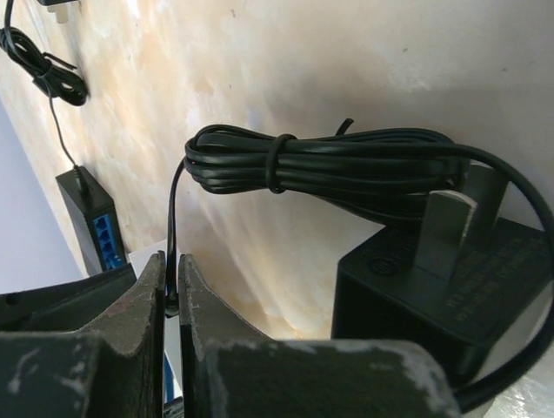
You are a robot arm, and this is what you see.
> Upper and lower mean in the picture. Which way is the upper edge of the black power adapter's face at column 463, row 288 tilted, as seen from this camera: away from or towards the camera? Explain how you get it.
Normal (right, down, forward): (-0.09, -0.77, -0.64)
Result: Away.
